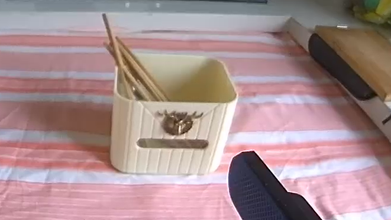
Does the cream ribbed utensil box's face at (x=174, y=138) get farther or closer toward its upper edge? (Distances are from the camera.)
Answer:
Closer.
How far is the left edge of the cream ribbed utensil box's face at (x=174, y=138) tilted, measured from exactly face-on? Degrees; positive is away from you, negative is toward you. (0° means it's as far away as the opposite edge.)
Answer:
-8
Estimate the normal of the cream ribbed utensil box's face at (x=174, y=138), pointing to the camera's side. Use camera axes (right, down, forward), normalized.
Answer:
[0.16, 0.59, -0.79]
